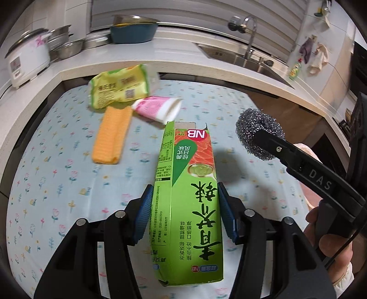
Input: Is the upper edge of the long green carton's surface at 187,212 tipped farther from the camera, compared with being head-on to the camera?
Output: Yes.
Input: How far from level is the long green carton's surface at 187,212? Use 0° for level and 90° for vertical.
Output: 10 degrees.
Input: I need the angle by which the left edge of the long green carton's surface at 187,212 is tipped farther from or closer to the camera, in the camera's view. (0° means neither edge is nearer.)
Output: 1 degree farther.
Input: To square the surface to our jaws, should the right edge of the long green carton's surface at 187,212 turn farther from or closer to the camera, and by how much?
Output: Turn it 3 degrees farther from the camera.
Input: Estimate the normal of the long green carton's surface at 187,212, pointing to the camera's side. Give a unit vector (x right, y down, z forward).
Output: (-0.04, -0.63, -0.77)
